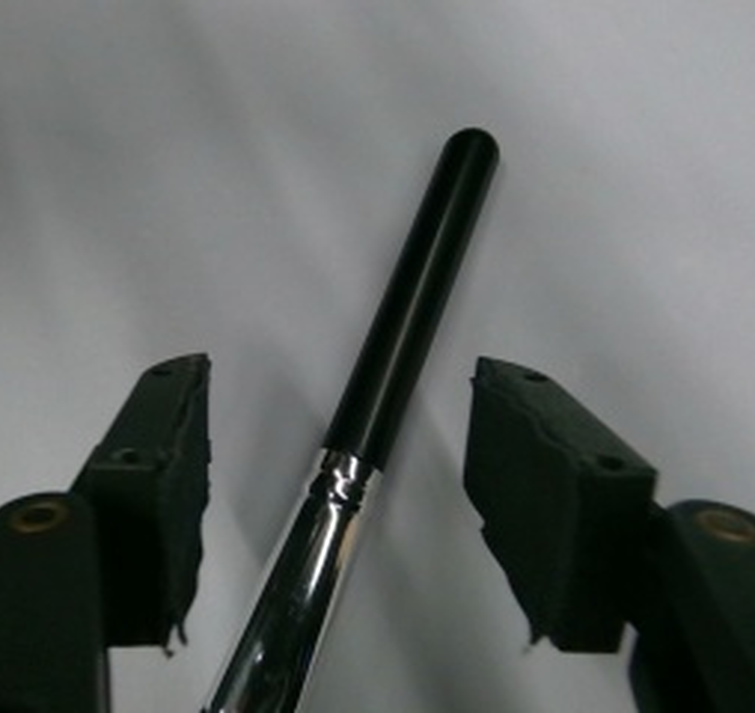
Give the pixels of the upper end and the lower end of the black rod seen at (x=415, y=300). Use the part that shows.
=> (x=480, y=130) and (x=354, y=459)
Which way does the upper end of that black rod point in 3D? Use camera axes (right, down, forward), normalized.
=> [0.34, -0.88, 0.34]
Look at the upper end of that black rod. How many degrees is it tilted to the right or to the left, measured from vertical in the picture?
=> to the right by 21°
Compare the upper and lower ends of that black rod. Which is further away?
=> the upper end
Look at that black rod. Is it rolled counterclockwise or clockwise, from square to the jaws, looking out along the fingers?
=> clockwise
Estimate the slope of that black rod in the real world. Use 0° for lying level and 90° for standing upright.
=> 1°
